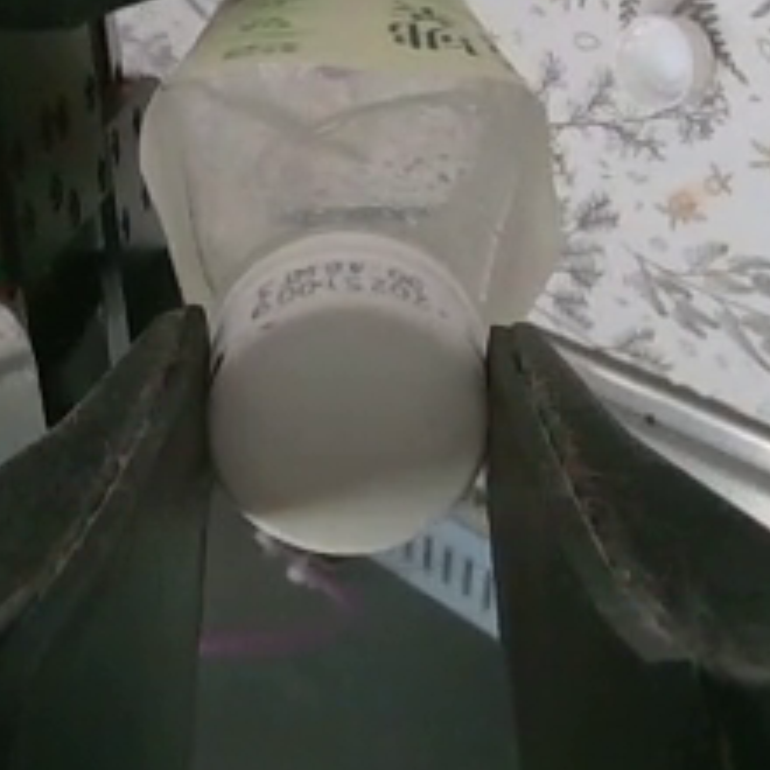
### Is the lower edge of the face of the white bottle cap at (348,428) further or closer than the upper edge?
further

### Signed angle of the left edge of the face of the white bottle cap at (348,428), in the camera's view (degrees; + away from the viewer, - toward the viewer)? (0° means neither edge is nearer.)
-2

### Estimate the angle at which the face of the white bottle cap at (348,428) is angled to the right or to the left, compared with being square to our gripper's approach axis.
3° right

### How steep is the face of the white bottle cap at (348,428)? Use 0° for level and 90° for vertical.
48°

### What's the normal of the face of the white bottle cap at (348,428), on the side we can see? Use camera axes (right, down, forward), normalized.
[0.05, 0.39, -0.92]

